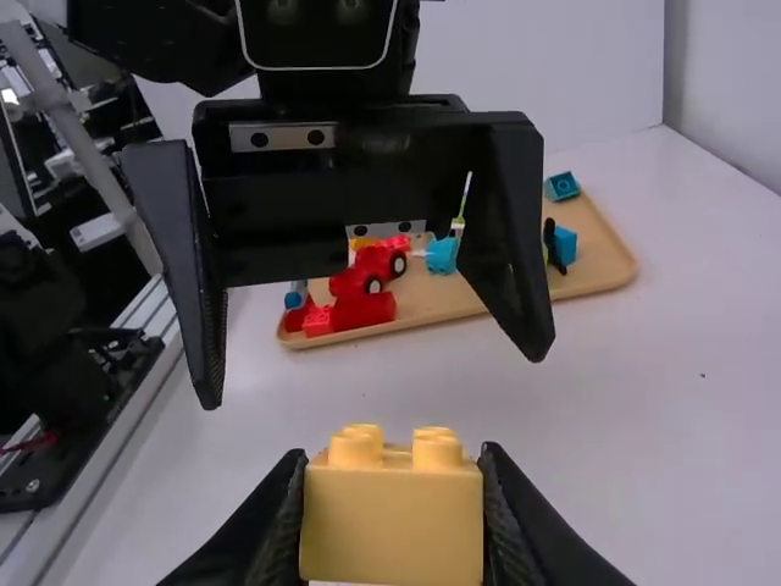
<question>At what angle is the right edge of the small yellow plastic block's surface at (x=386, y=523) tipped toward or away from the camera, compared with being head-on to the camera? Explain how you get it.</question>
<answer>Normal (right, down, forward): x=-0.03, y=-0.17, z=-0.99
Result: 2 deg toward the camera</answer>
